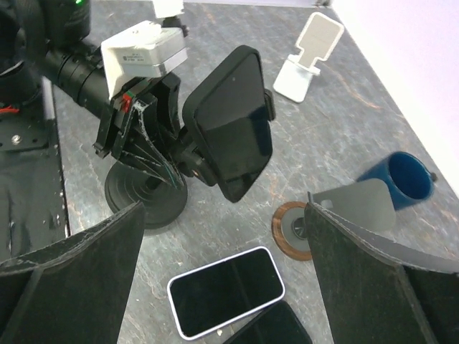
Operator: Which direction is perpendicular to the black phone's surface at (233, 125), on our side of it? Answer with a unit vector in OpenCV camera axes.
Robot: (0.77, 0.43, -0.48)
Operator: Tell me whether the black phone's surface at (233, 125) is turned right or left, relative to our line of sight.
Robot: right
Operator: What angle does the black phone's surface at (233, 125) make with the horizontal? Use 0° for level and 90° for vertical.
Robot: 65 deg
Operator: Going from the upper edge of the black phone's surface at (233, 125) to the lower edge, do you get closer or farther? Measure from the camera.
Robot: farther
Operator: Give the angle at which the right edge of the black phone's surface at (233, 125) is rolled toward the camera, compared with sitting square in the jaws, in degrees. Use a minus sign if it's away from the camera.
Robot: -50
